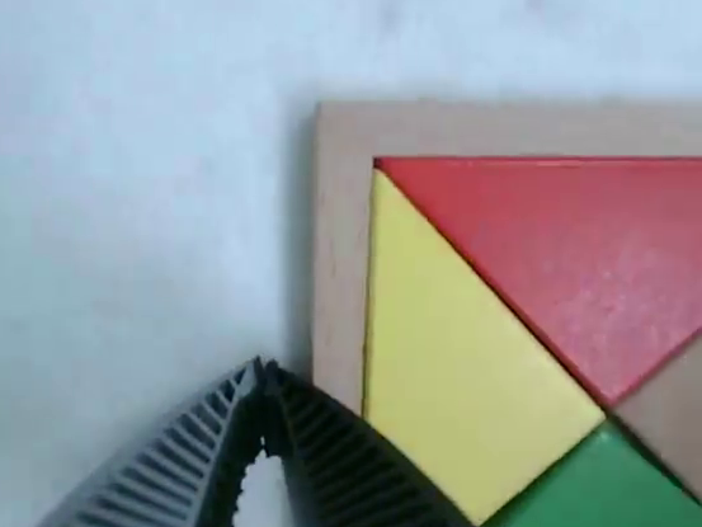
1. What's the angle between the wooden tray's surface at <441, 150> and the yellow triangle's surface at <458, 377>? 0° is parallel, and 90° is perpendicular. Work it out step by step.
Normal (right, down, forward): [0.15, 0.27, -0.95]
Other normal: [0.21, 0.24, -0.95]
Result: 4 degrees
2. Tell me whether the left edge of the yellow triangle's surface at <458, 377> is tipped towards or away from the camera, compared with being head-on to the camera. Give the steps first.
Normal (right, down, forward): [0.21, 0.24, -0.95]
Result: Towards the camera
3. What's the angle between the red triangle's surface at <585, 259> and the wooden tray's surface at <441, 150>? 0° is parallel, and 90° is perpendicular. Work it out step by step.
Normal (right, down, forward): [0.15, 0.28, -0.95]
Other normal: [0.15, 0.27, -0.95]
Result: 0 degrees
